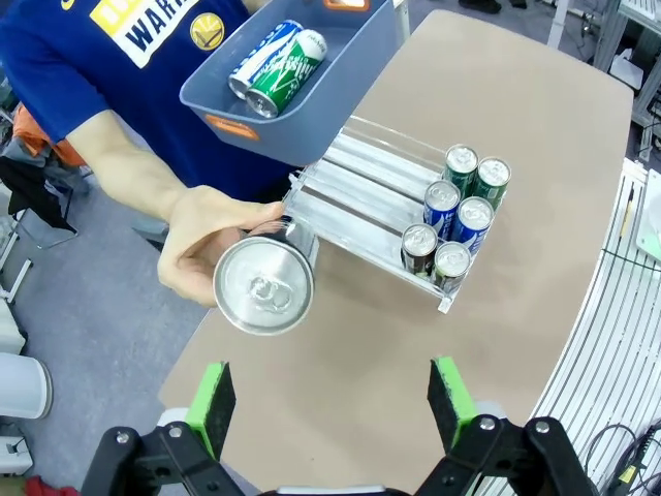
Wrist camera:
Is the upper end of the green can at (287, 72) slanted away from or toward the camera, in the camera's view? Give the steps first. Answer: Ends: upper (319, 33); lower (256, 112)
Axis, lower to upper (right, down, forward): (0.52, -0.85, 0.11)
Result: away
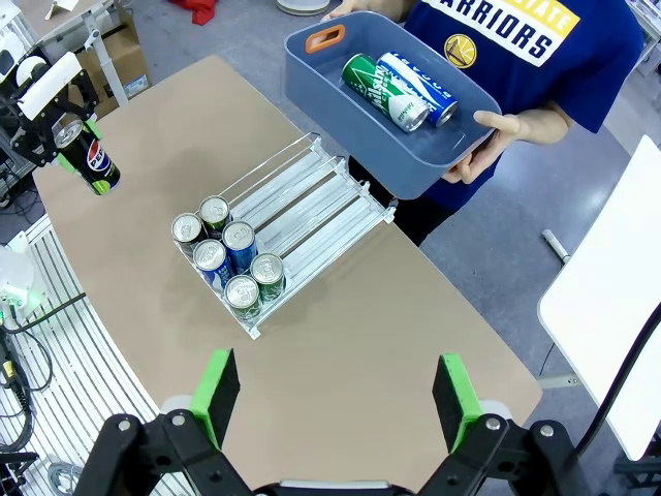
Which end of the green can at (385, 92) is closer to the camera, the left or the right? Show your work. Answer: Ends: left (347, 62); right (422, 123)
Axis, right to left (right, down, forward): (-0.68, -0.71, 0.19)
Result: right
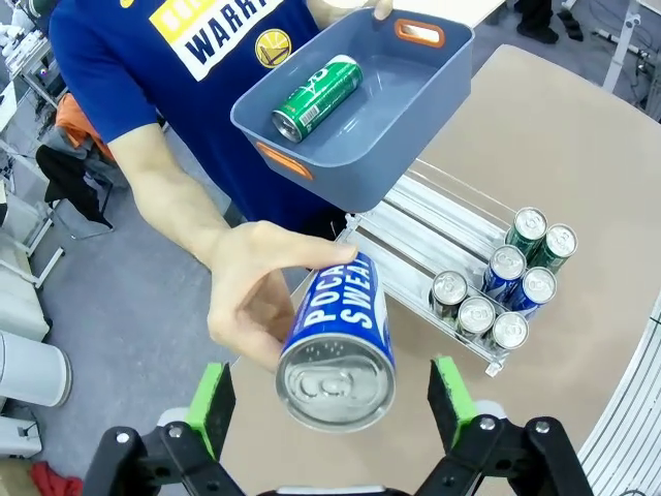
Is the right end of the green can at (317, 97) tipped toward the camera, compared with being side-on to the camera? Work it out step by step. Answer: Ends: right (356, 62); left (280, 132)
Axis, left to right (right, down, forward): (0.65, -0.74, 0.18)
Result: no
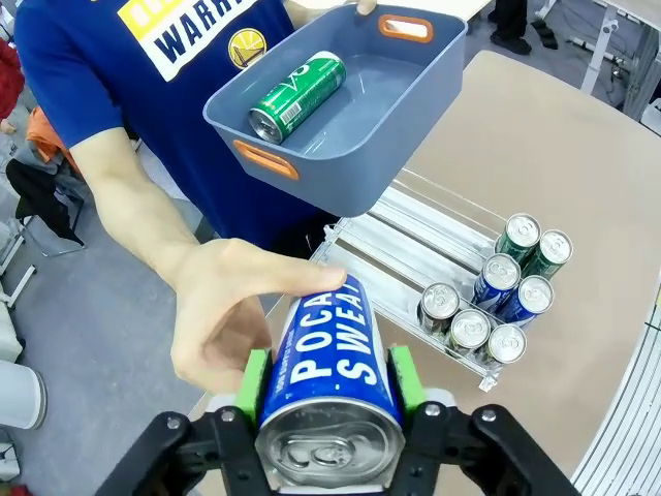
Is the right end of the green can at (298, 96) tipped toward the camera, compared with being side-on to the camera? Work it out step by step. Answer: Ends: right (339, 58); left (258, 134)
Axis, left to right (right, down, forward): (0.59, -0.76, 0.27)
Result: no
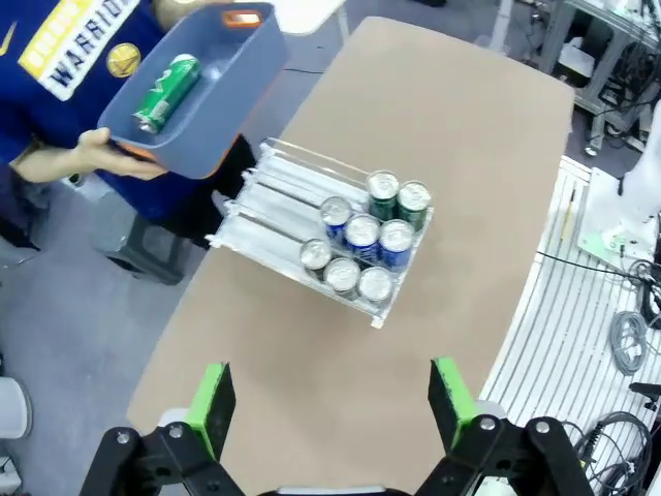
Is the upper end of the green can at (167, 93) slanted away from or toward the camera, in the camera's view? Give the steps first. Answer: Ends: upper (195, 57); lower (141, 129)
Axis, lower to upper (right, down, forward): (0.45, -0.87, 0.20)
Result: away
